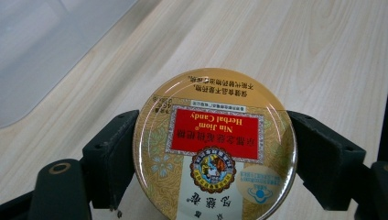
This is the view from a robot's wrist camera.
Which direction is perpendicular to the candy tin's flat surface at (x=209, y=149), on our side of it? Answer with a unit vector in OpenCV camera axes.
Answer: [0.03, -0.31, -0.95]
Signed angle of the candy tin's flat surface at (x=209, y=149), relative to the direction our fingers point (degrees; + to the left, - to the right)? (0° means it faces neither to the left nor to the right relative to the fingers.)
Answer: -2
